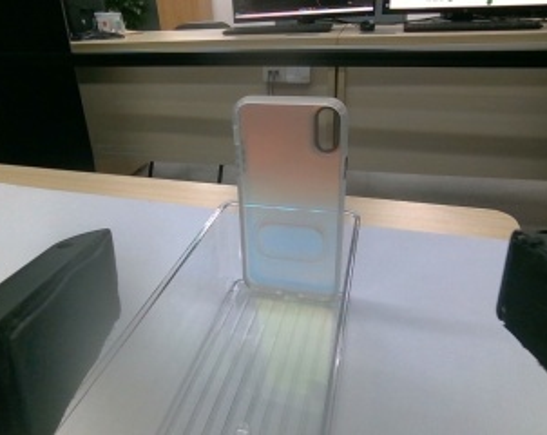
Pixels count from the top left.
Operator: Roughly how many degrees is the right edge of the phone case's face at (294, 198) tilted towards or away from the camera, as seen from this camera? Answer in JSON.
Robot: {"direction": "towards", "degrees": 11}
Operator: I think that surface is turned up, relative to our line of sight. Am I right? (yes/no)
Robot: no
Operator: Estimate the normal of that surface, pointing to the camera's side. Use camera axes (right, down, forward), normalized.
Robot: [-0.22, 0.47, -0.85]
